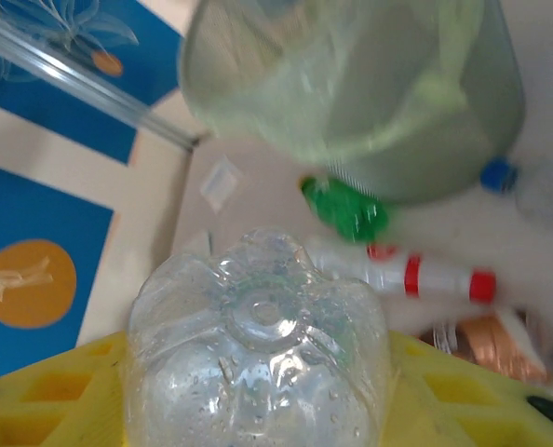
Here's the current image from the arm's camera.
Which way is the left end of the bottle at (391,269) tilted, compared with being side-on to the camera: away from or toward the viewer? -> away
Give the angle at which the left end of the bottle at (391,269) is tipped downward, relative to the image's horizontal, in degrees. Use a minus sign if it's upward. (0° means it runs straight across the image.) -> -12
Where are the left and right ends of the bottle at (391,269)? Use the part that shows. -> (303,251) and (495,291)
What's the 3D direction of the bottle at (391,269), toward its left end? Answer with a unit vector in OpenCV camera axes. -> x=-0.81, y=-0.13, z=0.57
